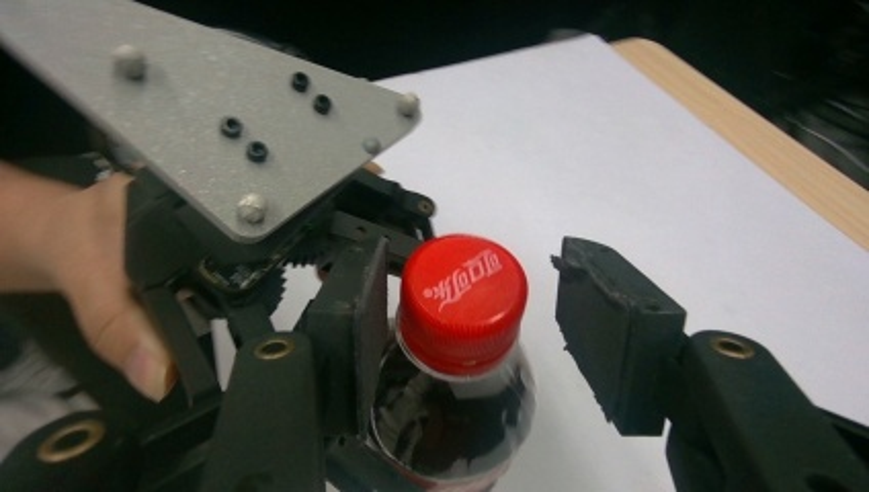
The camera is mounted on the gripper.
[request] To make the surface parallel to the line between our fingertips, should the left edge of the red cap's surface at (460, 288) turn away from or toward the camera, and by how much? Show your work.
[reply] Normal (right, down, forward): (0.02, -0.60, -0.80)
Line between the fingertips: (1.00, 0.01, 0.01)
Result: turn it 1° away from the camera
